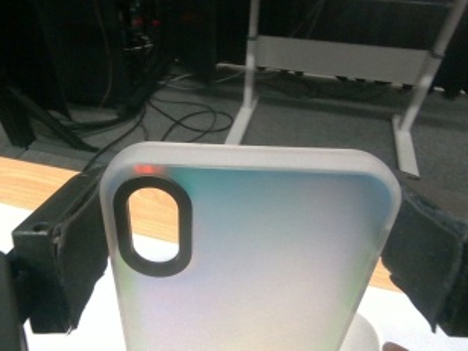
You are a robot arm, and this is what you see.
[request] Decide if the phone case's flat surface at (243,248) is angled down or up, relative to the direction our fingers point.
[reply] down
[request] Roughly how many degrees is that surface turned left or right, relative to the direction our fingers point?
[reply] 0°
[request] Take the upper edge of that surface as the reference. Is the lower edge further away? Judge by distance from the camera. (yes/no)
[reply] yes
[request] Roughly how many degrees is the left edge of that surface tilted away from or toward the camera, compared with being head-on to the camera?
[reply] toward by 7°
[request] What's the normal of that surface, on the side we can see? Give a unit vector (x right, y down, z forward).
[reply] (0.07, 0.46, -0.88)
